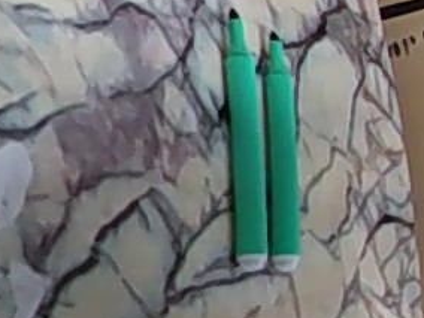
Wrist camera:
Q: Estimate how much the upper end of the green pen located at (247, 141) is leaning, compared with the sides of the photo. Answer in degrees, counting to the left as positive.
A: 3
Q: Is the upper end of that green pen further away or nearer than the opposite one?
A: Further away.
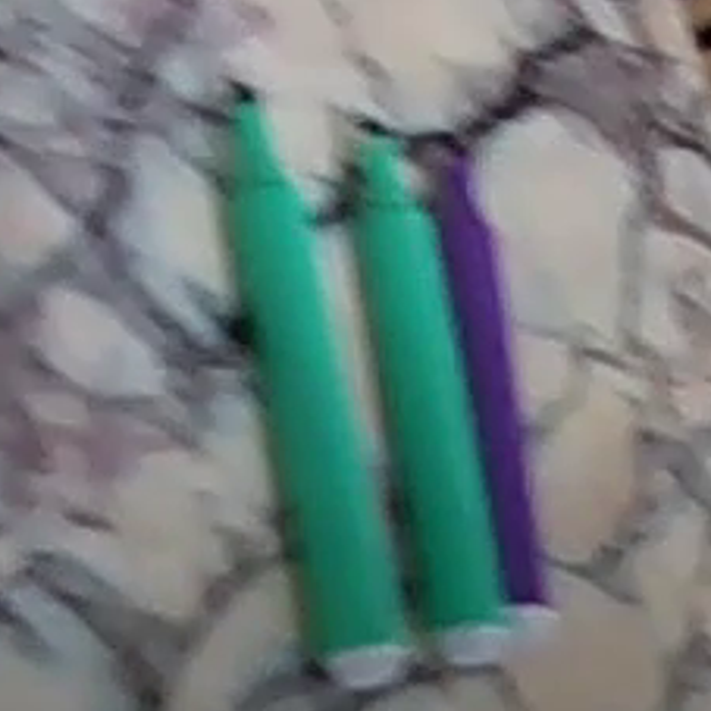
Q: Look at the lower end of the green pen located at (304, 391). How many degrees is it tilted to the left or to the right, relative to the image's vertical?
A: 13 deg right.
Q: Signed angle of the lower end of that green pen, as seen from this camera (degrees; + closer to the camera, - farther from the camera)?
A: 15
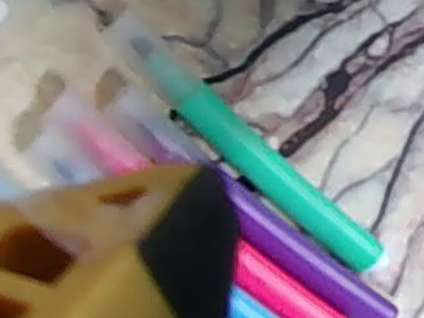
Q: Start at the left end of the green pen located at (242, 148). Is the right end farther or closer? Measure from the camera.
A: Farther.
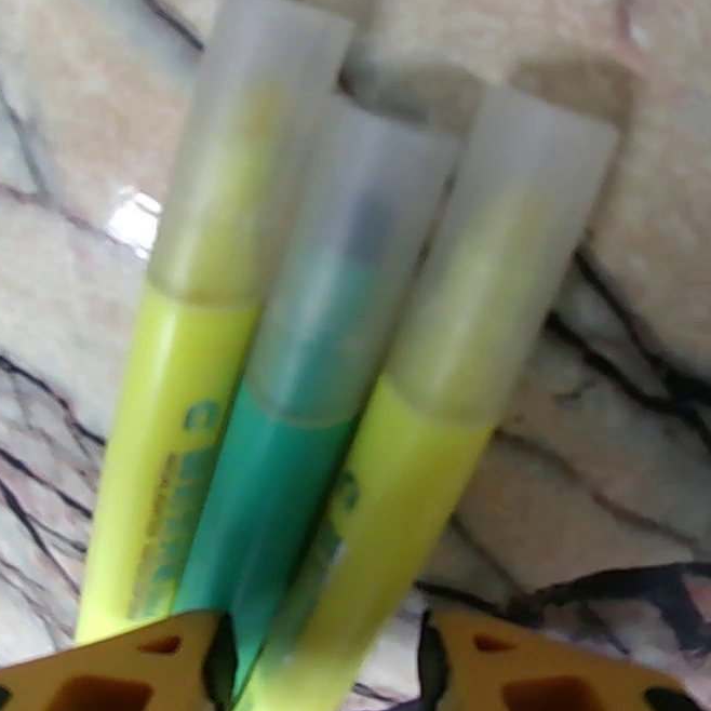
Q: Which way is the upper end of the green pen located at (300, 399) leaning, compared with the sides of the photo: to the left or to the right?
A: Right.
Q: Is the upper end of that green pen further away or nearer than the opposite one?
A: Nearer.
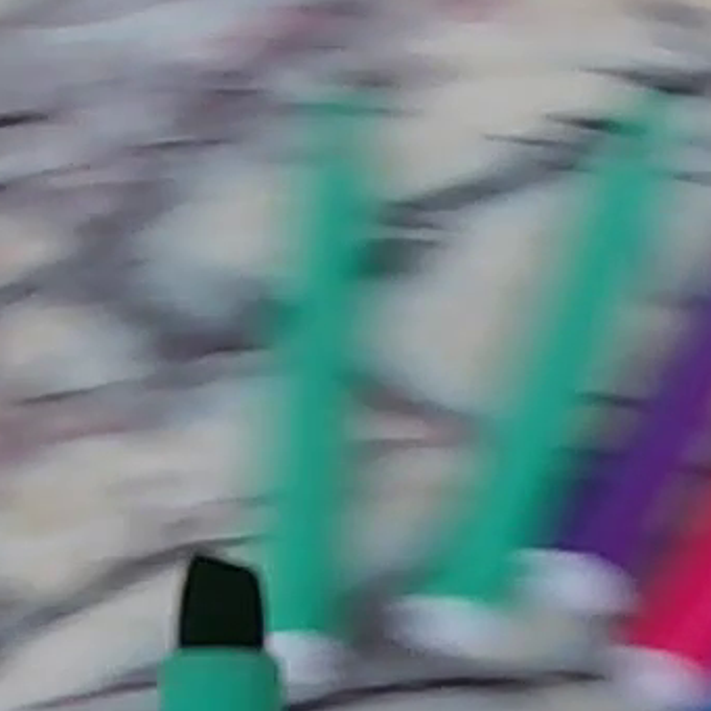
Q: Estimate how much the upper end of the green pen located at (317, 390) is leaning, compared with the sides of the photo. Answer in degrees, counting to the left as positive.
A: -5
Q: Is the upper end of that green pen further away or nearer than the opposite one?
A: Further away.
